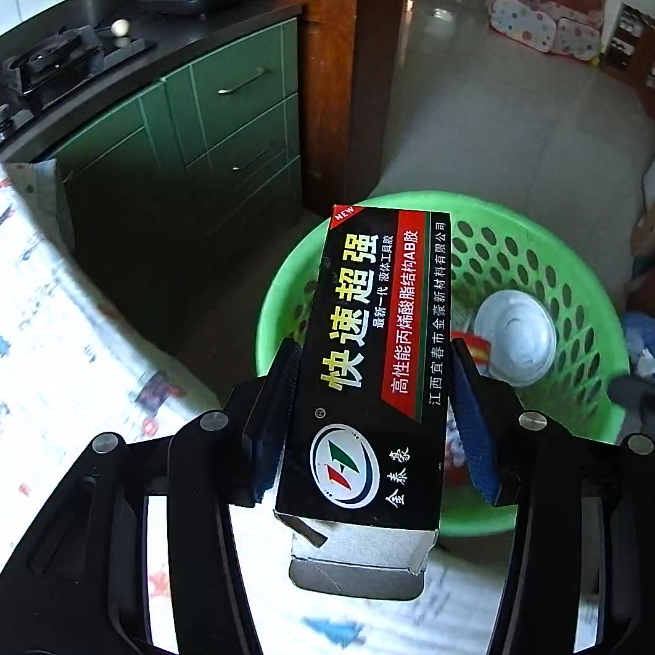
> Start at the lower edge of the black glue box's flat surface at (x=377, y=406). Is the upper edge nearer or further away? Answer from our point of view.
Further away
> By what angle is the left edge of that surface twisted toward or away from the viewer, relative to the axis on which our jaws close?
0°
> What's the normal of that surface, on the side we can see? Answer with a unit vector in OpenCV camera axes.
(-0.10, -0.42, -0.90)
